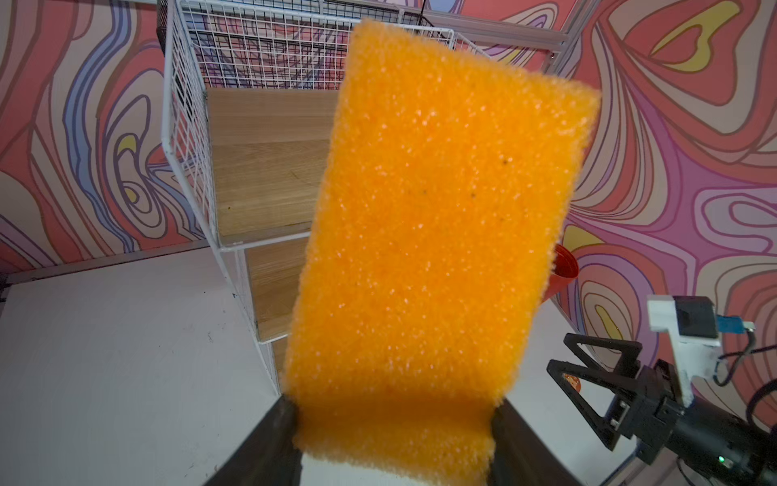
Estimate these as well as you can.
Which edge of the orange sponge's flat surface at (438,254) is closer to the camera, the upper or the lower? The upper edge.
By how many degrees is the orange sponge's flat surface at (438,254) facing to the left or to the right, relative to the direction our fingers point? 1° to the left.
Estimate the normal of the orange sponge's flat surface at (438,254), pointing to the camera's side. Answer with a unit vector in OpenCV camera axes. [-0.01, 0.11, -0.99]
